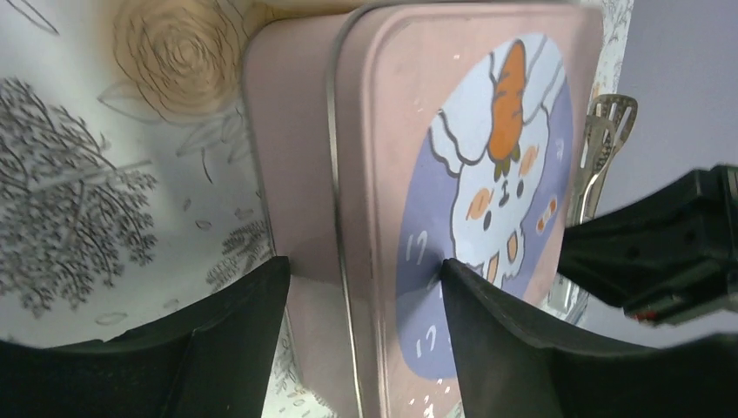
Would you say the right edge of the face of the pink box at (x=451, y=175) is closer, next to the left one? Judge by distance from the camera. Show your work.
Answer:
Normal (right, down, forward): (0.71, 0.26, -0.66)
Result: no
